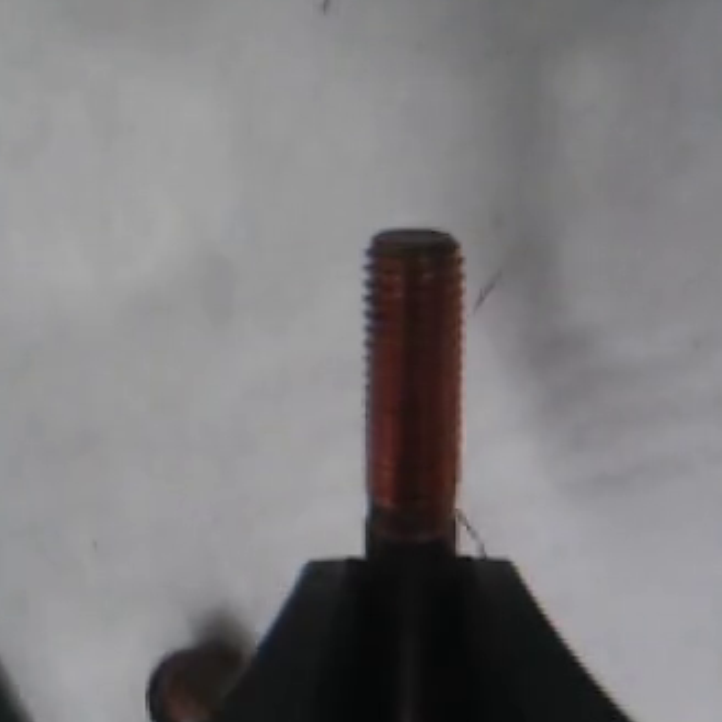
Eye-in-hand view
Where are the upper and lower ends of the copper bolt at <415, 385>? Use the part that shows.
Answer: <417, 229> and <412, 542>
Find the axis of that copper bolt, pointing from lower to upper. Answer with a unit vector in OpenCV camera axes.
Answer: x=0.01, y=-0.99, z=-0.16
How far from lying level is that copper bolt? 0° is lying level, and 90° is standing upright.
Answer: 12°.
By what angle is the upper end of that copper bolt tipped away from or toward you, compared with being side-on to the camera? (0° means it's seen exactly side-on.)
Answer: Toward by 11°.
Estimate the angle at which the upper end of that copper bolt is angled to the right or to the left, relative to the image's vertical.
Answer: Right by 1°.
